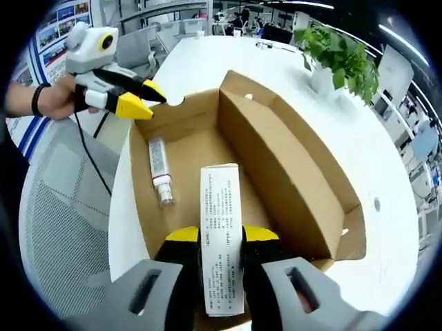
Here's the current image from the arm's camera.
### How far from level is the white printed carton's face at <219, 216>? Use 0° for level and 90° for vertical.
8 degrees.

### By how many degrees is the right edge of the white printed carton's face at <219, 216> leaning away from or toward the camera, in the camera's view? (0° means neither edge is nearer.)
1 degree toward.

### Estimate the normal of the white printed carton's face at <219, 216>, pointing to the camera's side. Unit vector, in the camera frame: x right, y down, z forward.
x=-0.01, y=-0.39, z=-0.92

